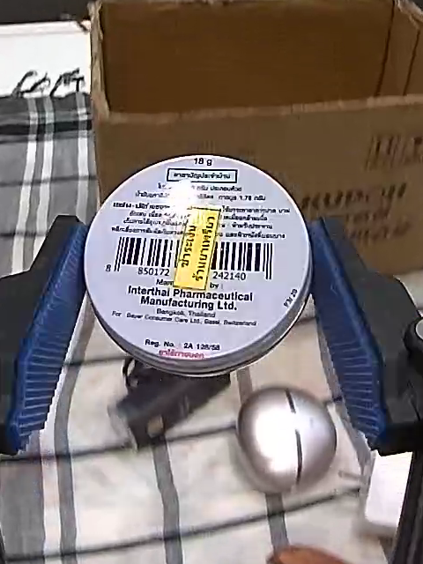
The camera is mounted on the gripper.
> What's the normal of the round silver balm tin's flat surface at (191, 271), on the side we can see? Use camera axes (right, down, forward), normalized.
x=-0.06, y=-0.33, z=-0.94
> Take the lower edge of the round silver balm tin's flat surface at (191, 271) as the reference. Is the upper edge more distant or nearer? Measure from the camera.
more distant
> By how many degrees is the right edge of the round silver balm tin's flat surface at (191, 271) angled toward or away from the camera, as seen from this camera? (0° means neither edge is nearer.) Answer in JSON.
{"direction": "toward", "degrees": 5}
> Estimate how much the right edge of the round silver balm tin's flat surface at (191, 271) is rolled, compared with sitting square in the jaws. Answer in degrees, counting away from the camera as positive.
-5
